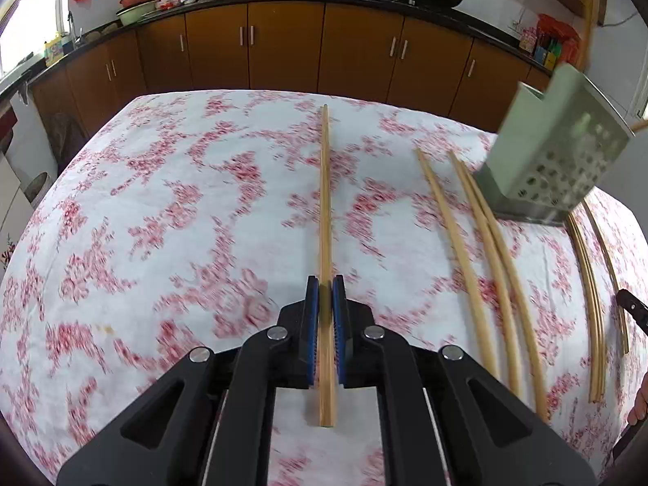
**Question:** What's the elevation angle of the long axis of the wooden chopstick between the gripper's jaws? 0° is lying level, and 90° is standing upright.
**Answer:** 0 degrees

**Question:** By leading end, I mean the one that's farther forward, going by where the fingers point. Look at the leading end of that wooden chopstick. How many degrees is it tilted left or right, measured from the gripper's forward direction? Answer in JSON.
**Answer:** {"direction": "none", "degrees": 0}

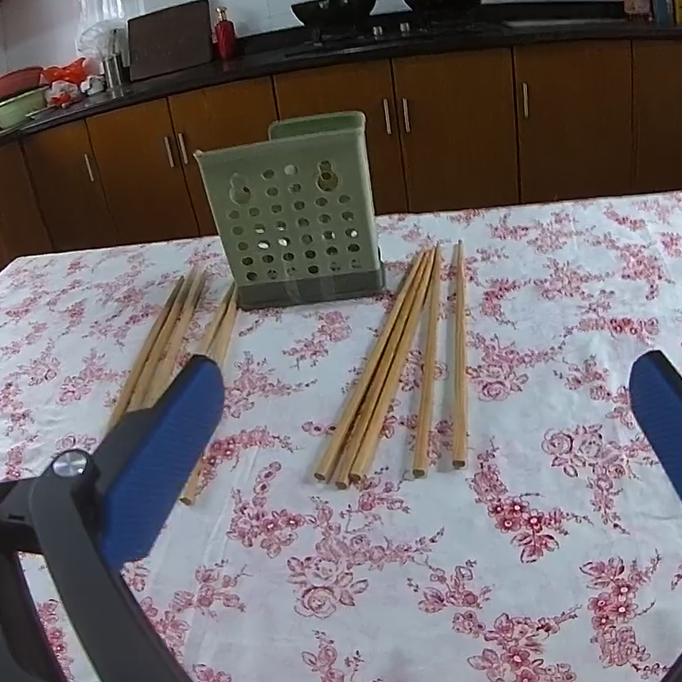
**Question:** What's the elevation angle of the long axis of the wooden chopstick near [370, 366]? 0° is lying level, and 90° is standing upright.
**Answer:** 0 degrees

